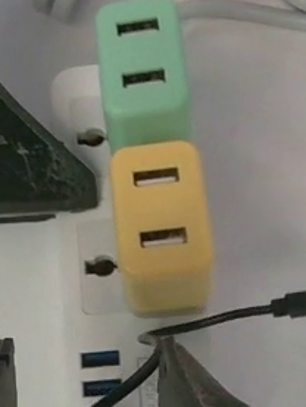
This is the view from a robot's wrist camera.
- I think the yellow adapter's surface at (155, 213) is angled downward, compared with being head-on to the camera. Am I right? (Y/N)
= N
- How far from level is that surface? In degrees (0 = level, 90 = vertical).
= 3°
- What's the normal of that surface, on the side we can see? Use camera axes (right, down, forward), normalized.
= [-0.03, -0.35, -0.93]
